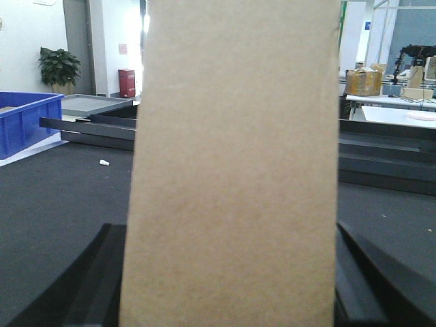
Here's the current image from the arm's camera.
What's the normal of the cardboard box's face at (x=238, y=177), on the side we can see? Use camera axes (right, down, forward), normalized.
x=-0.05, y=-0.01, z=-1.00
